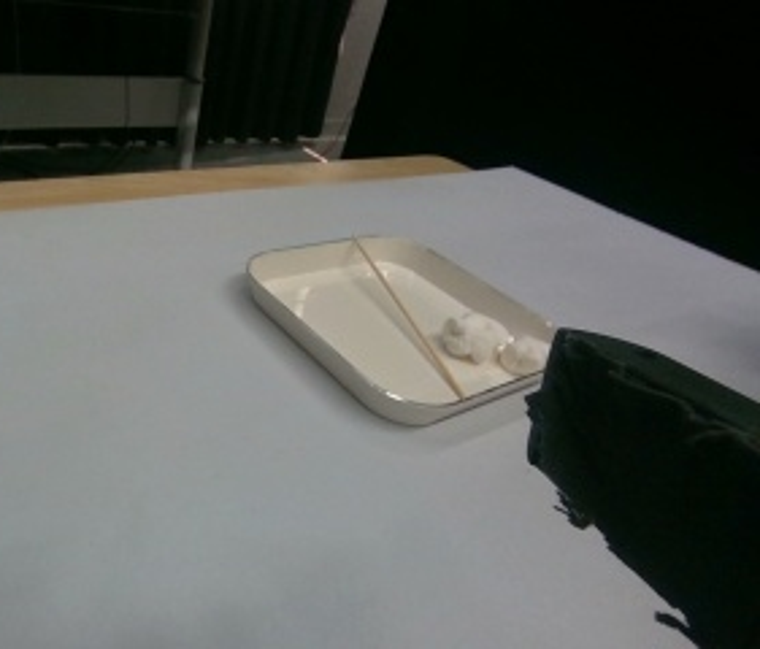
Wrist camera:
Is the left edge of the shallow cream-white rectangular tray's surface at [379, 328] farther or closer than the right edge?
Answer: Closer.
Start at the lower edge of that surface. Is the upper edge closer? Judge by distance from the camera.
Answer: Nope.
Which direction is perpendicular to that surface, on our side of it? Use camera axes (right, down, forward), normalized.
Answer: (0.30, -0.81, -0.51)
